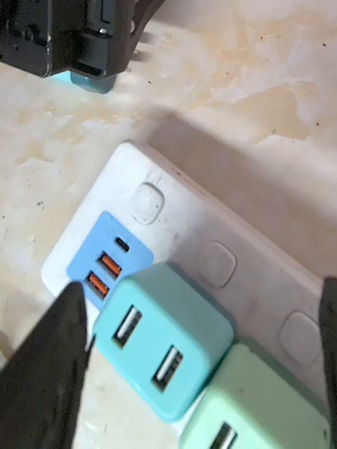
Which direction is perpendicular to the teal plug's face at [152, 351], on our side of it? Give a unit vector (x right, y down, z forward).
[-0.35, 0.00, -0.94]
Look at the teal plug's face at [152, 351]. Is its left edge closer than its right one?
No
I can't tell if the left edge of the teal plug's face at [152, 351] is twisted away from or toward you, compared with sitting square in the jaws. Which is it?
Away
